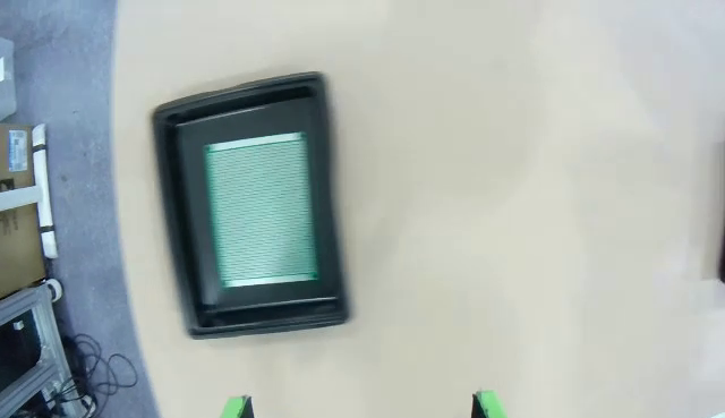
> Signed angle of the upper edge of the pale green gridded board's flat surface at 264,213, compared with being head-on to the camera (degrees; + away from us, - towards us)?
-7
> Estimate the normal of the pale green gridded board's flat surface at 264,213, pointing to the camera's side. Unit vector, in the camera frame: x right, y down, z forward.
[0.02, 0.11, -0.99]
